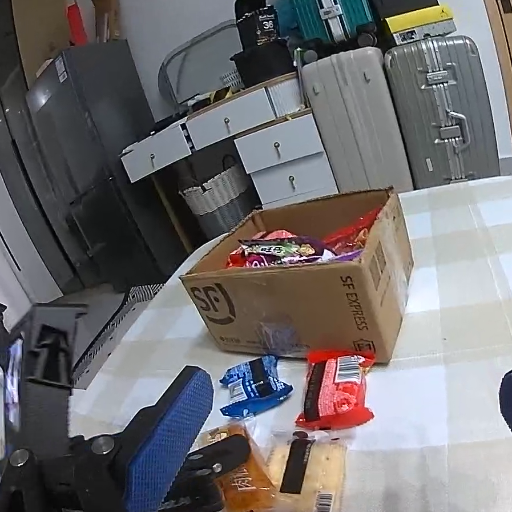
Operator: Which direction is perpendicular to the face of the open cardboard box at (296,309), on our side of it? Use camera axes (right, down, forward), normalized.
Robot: (-0.50, 0.50, -0.71)
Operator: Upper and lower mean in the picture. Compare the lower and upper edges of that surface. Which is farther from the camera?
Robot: The lower edge
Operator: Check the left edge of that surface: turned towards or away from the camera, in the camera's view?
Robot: Away from the camera
